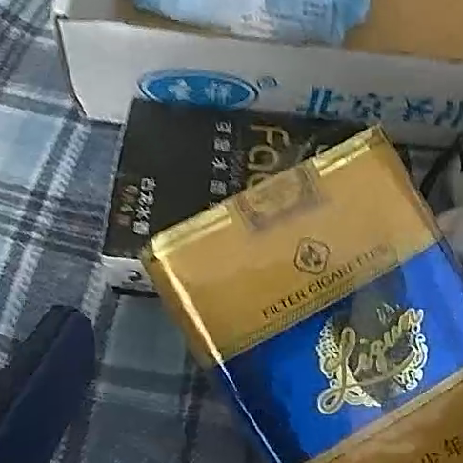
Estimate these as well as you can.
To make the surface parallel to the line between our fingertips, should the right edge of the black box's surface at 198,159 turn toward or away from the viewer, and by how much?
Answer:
Turn it 6 degrees toward the viewer
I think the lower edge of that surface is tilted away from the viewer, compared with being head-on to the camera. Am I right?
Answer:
No
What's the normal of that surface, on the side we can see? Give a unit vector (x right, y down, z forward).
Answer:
x=0.02, y=-0.51, z=-0.86
